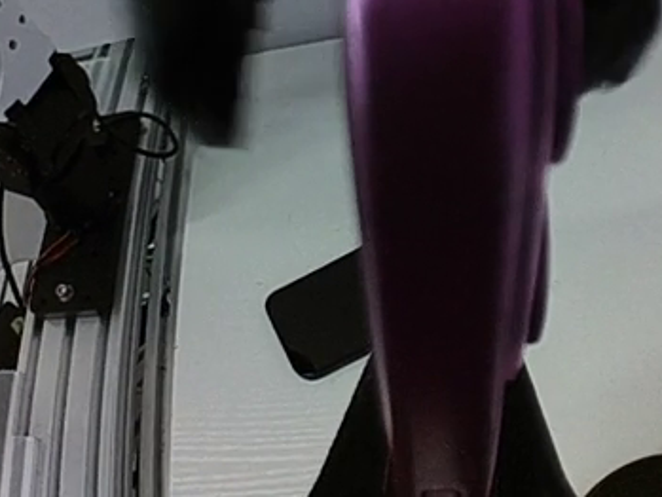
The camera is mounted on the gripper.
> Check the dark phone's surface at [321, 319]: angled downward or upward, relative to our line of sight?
up
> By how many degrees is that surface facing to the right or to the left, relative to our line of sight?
15° left
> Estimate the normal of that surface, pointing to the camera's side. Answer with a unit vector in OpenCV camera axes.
x=-0.22, y=-0.49, z=-0.84
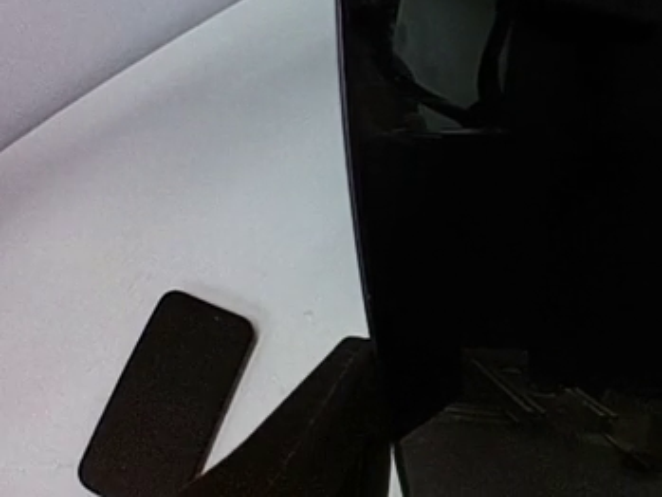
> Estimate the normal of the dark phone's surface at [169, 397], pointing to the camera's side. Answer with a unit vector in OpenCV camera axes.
x=-0.05, y=-0.51, z=-0.86
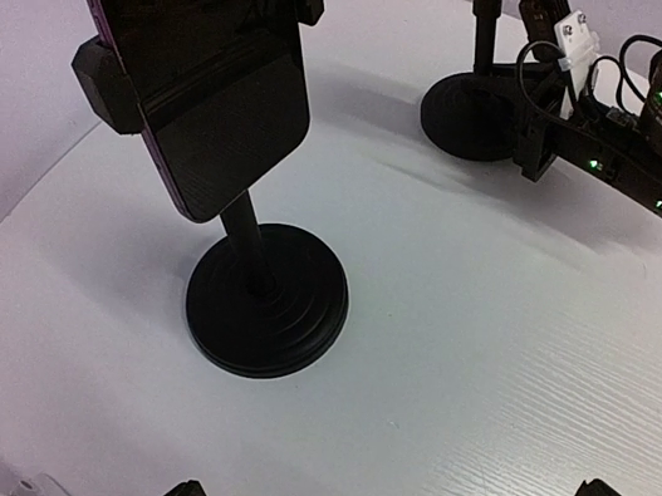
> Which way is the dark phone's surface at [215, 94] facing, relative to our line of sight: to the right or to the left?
right
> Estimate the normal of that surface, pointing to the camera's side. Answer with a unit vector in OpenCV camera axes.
x=0.77, y=0.46, z=-0.45
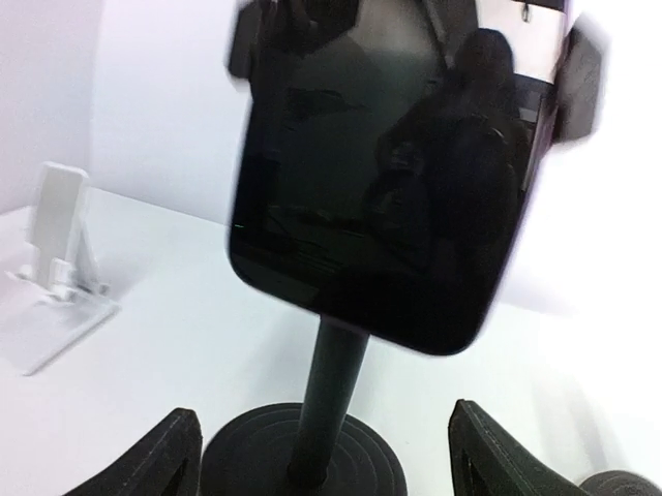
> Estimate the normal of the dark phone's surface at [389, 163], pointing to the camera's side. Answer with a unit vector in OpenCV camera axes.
x=-0.35, y=0.25, z=-0.90
